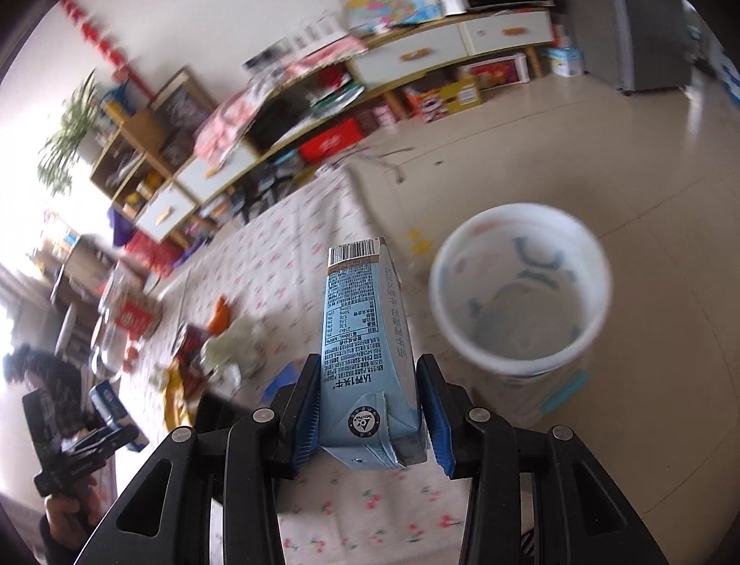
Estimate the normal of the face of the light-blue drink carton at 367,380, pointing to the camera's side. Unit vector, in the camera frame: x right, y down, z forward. (-0.28, -0.70, -0.66)
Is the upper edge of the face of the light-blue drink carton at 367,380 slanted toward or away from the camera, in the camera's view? Away.
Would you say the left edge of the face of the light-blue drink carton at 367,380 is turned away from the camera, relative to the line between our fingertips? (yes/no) Yes.
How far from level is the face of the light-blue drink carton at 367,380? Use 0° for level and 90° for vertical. 15°.
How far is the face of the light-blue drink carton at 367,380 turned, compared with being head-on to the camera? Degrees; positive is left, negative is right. 18
